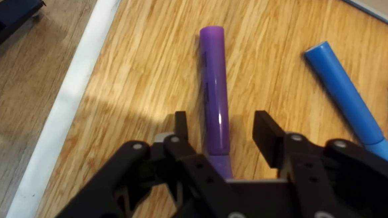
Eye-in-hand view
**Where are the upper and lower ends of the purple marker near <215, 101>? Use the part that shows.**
<212, 25> and <218, 178>

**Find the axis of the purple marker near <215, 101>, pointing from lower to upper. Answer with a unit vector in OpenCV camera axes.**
(-0.03, -1.00, 0.01)

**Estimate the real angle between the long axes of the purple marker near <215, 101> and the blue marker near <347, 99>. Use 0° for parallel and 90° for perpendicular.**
31 deg

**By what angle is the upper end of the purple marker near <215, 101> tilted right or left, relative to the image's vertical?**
Left by 2 deg

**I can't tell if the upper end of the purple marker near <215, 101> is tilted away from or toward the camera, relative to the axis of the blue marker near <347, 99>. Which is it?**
Away

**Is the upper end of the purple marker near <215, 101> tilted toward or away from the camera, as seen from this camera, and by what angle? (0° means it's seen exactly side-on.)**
Away by 2 deg

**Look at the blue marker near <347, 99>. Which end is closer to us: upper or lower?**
Upper

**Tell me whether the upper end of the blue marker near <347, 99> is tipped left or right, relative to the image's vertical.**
Left

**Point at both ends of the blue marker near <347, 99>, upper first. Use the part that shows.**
<315, 46> and <385, 161>

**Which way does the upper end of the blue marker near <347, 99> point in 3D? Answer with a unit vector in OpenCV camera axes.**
(-0.53, -0.84, -0.10)

